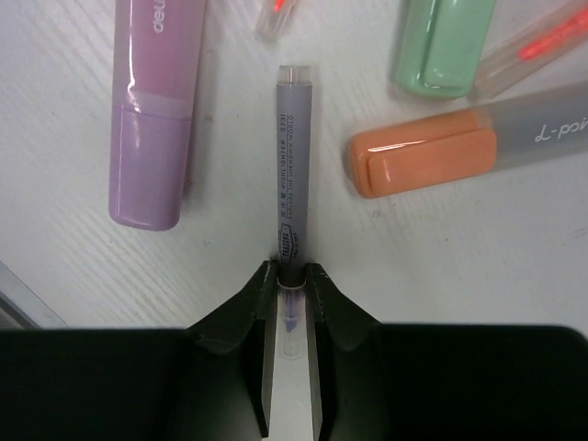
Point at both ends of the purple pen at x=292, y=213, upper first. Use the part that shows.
x=294, y=66 and x=290, y=358
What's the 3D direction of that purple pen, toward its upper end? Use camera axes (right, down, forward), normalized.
x=0.01, y=-0.88, z=-0.47
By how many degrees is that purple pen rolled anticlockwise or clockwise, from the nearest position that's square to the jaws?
clockwise by 2 deg
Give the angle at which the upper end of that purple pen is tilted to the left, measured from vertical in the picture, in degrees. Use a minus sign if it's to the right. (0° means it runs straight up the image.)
-1
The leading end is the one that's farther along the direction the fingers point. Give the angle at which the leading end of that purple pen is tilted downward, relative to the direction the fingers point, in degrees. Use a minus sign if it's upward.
-69
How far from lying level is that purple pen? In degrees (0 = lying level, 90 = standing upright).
2 deg
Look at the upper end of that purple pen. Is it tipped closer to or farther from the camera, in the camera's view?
closer
